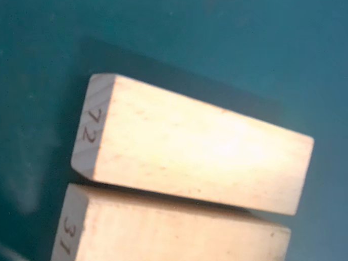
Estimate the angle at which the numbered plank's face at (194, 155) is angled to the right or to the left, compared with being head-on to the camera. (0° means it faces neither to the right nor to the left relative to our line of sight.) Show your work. Normal (right, down, forward): (0.61, 0.15, -0.78)
Result: 41° right
